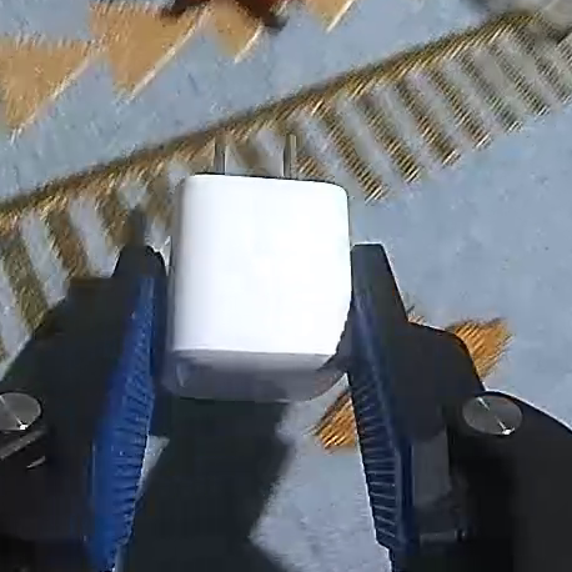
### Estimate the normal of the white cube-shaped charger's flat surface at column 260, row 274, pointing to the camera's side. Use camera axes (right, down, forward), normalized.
(0.18, -0.32, -0.93)

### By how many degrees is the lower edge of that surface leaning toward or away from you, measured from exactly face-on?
Toward me by 20 degrees

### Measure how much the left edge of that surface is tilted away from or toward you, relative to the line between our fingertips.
Toward me by 7 degrees

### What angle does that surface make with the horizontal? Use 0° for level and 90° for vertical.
3 degrees

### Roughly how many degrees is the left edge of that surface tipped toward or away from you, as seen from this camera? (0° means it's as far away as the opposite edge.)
Toward me by 9 degrees

